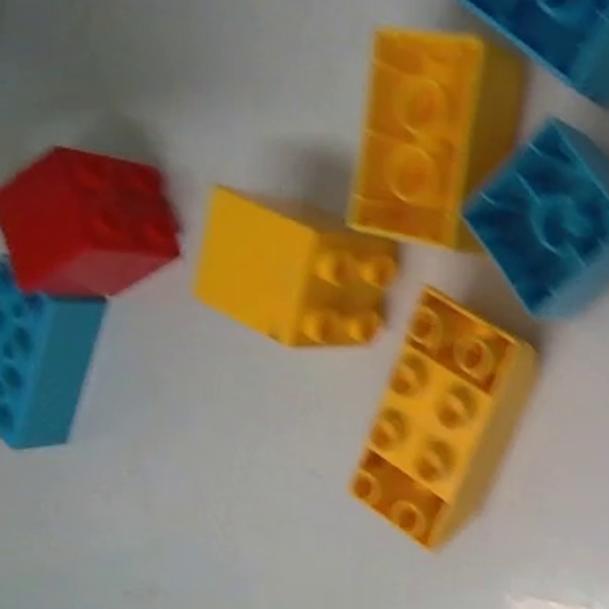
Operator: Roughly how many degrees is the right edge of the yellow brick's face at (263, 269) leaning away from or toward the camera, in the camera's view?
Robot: toward the camera by 48 degrees
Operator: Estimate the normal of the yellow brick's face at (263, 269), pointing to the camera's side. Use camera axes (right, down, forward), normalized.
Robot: (-0.71, 0.00, -0.70)
